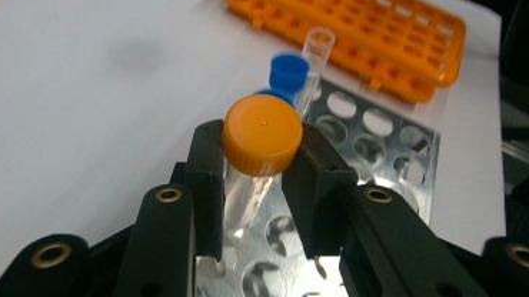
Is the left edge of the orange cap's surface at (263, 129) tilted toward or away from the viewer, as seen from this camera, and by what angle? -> 12° toward the viewer
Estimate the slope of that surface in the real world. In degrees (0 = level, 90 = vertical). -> 6°
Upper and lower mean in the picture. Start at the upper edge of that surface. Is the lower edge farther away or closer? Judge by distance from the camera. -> closer
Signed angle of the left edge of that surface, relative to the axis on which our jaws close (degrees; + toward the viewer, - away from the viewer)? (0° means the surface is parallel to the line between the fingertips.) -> 4
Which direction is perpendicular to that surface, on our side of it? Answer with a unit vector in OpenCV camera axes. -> (0.18, -0.46, -0.87)
